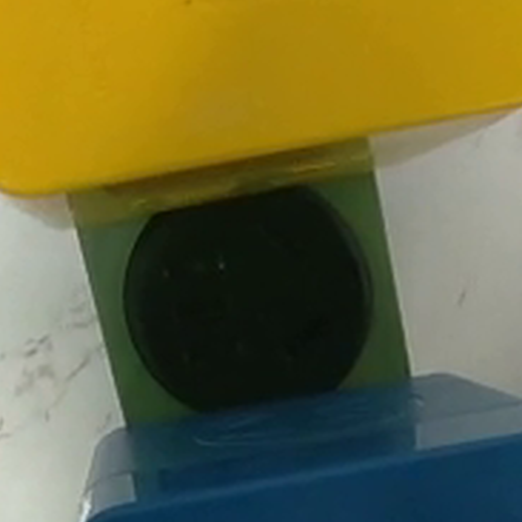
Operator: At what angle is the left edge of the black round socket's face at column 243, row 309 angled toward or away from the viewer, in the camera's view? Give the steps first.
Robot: Normal (right, down, forward): (0.07, 0.03, -1.00)
Result: toward by 3 deg
